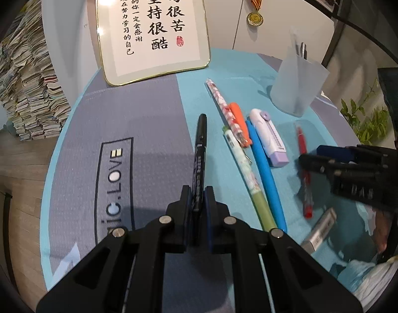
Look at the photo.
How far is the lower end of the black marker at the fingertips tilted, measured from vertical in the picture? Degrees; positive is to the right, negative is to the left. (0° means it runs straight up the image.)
-3
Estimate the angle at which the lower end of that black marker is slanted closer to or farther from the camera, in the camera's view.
closer by 26 deg
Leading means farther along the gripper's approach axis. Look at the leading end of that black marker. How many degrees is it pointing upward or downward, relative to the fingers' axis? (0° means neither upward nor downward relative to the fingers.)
up by 43 deg
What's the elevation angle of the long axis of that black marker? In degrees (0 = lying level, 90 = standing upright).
3 deg
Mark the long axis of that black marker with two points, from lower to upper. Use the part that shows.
column 195, row 245 and column 201, row 113
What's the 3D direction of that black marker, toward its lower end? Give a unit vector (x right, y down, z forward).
(-0.05, 0.87, -0.50)
